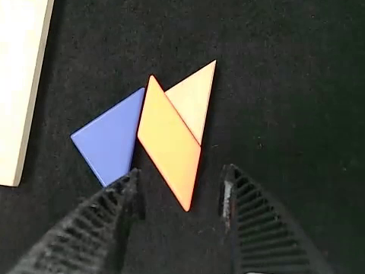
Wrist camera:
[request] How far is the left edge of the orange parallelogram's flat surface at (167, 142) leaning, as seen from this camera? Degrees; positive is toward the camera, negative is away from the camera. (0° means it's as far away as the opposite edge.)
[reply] 3
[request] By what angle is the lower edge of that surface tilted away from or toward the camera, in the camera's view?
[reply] toward by 5°
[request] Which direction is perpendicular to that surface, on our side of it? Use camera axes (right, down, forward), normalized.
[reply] [0.09, -0.11, -0.99]
